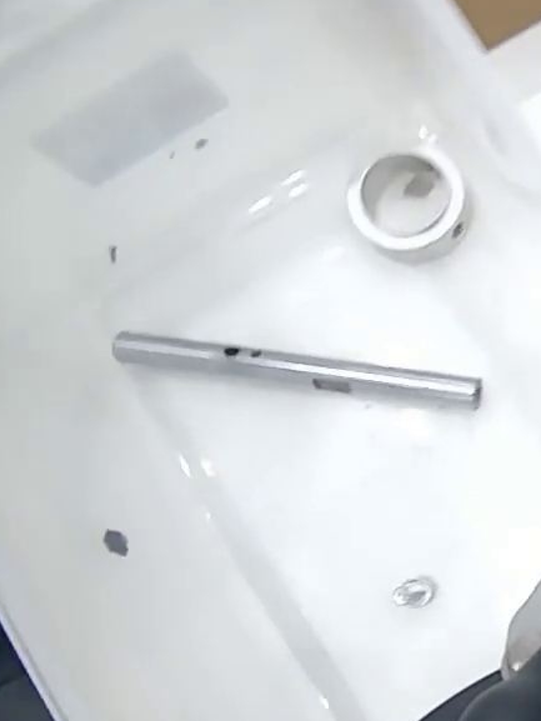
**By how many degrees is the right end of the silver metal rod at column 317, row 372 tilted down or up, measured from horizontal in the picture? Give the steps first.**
Ends: right column 481, row 395; left column 112, row 343
Result: Down by 8°.

